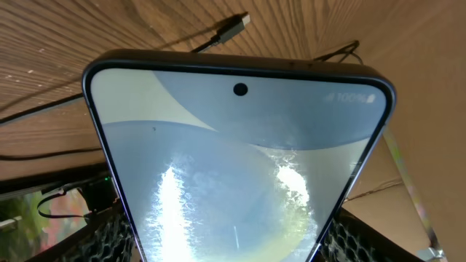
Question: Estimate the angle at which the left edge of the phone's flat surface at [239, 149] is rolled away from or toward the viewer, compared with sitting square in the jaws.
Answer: 0 degrees

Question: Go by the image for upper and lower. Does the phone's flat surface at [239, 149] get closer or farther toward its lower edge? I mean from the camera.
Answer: Farther

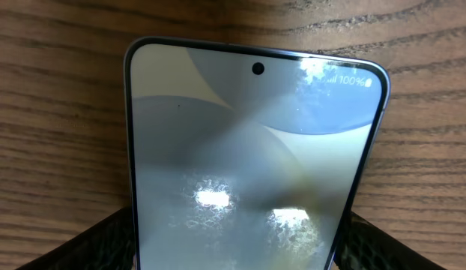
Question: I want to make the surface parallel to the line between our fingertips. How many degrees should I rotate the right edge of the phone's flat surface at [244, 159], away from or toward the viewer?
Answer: Turn it 1 degree away from the viewer

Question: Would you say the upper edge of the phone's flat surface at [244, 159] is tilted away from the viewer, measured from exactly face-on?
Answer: Nope

